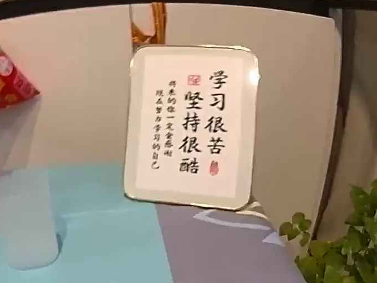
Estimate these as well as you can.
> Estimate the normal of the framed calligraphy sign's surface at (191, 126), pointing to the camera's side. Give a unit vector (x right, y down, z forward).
(-0.11, -0.11, -0.99)
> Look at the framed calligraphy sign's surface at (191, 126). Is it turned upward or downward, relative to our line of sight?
Upward.
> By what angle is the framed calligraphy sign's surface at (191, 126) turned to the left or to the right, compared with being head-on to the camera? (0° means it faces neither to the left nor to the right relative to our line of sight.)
6° to the left.
